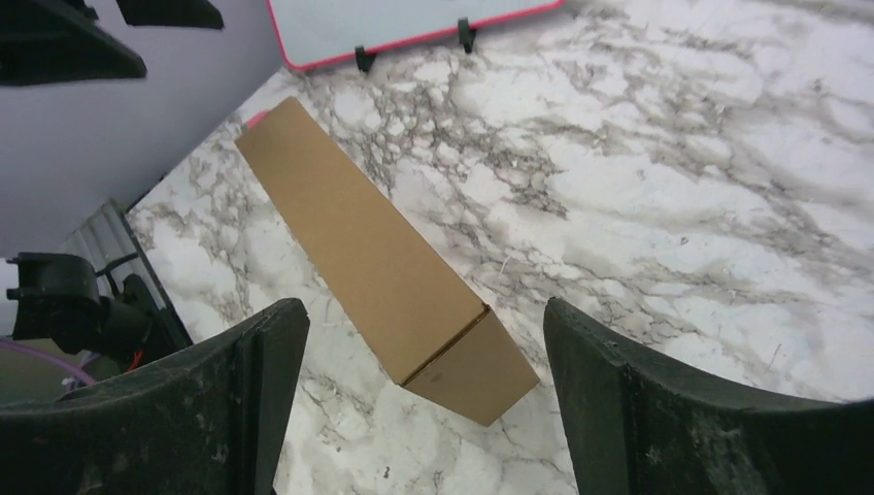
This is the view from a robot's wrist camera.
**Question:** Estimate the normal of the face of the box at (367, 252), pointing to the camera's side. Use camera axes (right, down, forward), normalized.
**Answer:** (-0.32, -0.45, -0.83)

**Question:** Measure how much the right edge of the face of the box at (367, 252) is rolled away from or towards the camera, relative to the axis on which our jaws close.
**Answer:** towards the camera by 18°

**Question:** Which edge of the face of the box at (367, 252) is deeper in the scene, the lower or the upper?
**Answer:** the upper edge

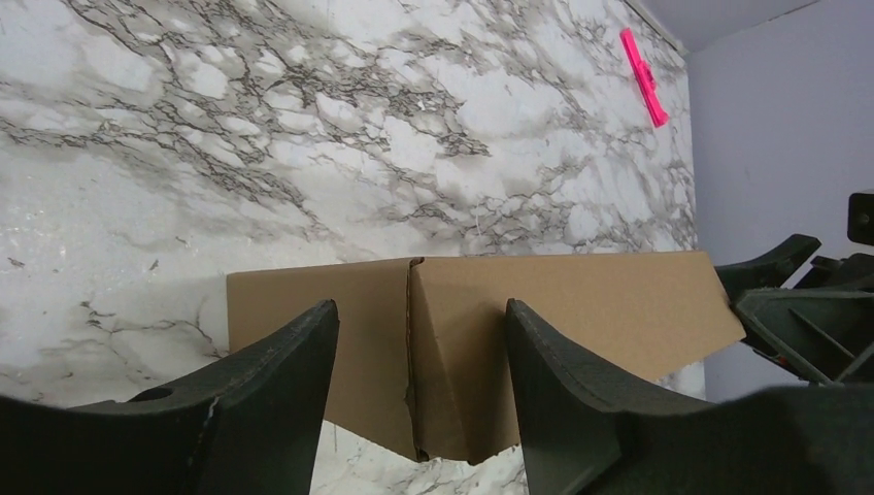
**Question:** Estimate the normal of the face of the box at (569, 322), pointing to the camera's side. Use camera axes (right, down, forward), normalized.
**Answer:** (0.61, -0.34, -0.72)

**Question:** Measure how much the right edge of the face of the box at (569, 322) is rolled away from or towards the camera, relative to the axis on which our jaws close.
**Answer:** away from the camera by 37°

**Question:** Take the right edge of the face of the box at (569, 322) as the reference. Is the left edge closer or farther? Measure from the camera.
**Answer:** closer

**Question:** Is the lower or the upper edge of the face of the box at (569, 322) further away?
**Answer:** the upper edge

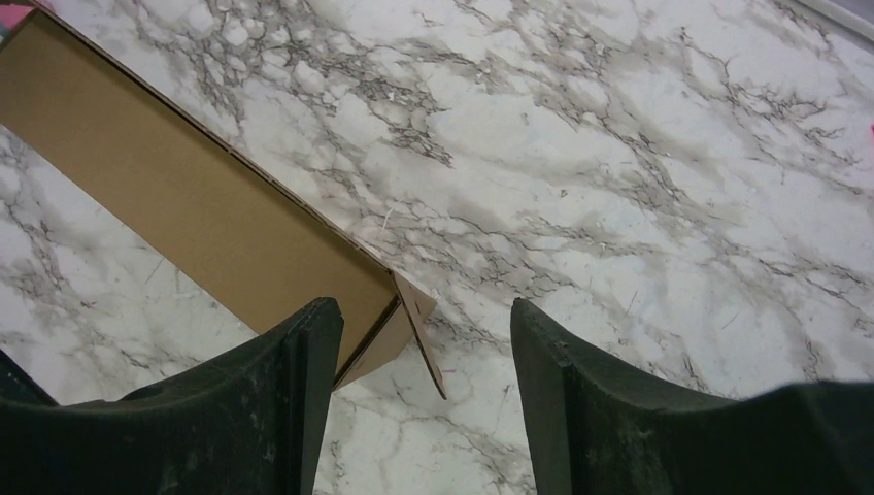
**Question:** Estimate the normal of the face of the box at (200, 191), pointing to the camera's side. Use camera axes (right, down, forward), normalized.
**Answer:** (-0.05, -0.17, -0.98)

